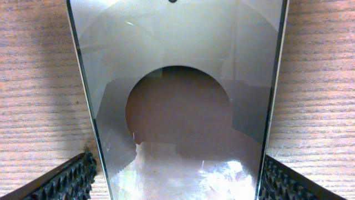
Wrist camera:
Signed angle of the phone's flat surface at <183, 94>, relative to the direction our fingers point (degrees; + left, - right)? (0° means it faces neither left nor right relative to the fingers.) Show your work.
Normal (right, down, forward): (-0.02, 0.33, -0.94)
Fingers: (0.01, -0.44, 0.90)
Result: 1
